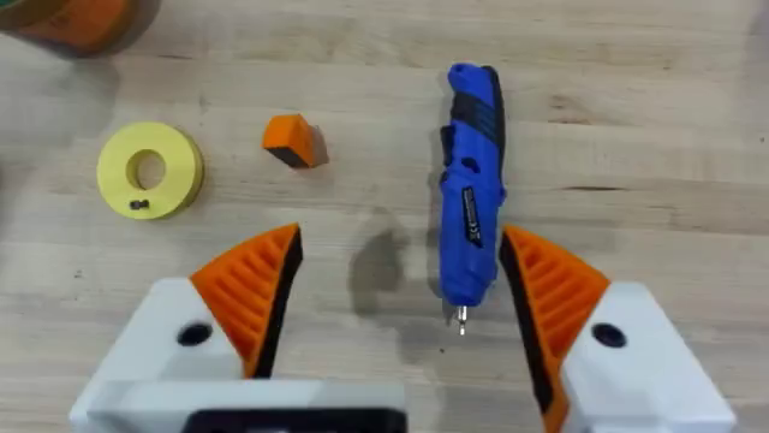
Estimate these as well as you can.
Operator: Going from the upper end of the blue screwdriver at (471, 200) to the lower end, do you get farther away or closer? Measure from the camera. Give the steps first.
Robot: Ends: lower (463, 334); upper (479, 64)
Axis, upper to lower (right, down, forward): x=-0.08, y=0.99, z=-0.10
Result: Closer.
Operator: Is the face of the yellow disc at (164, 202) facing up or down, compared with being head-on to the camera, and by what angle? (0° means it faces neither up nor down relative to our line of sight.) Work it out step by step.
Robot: Normal (right, down, forward): x=-0.05, y=-0.08, z=-1.00
Result: Up by 7 deg.
